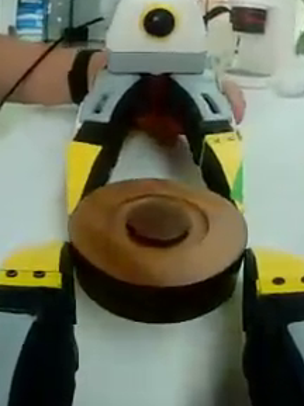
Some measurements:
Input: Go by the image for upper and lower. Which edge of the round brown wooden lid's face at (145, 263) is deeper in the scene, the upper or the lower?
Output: upper
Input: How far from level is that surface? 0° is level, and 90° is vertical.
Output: 6°
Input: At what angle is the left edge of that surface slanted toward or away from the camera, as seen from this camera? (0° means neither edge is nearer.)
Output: away by 1°
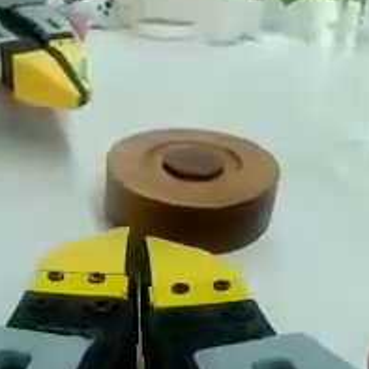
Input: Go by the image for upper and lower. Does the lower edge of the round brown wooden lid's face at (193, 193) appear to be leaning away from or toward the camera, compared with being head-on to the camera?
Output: toward
